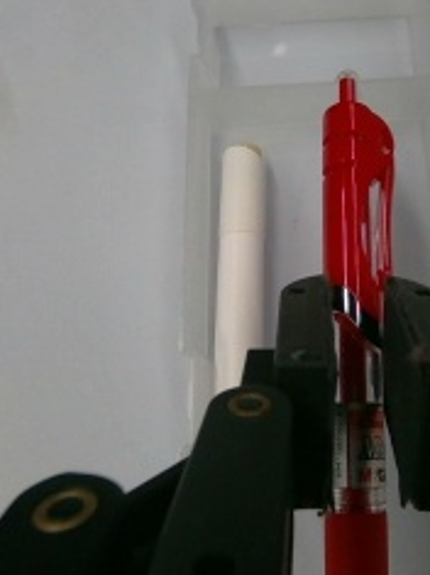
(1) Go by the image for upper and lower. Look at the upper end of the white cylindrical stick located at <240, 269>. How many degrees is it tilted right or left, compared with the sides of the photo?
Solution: 3 deg right
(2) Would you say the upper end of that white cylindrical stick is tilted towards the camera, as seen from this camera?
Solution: nope
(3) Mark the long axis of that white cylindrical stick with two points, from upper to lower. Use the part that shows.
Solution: <246, 145> and <234, 393>
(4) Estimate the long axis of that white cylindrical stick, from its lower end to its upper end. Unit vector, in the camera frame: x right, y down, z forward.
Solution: x=0.06, y=-0.96, z=0.28
